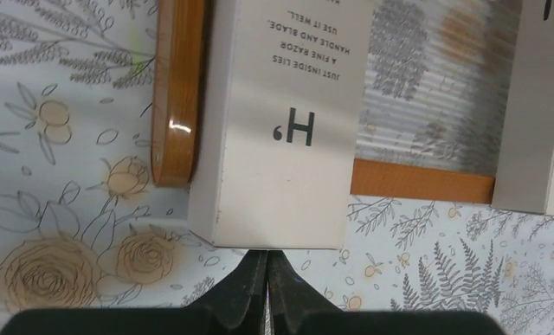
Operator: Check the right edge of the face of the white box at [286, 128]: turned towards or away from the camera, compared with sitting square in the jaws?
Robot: away
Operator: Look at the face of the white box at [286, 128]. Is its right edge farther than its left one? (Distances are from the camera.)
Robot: yes
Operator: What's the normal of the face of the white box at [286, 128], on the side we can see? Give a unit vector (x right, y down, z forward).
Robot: x=0.45, y=0.03, z=-0.89
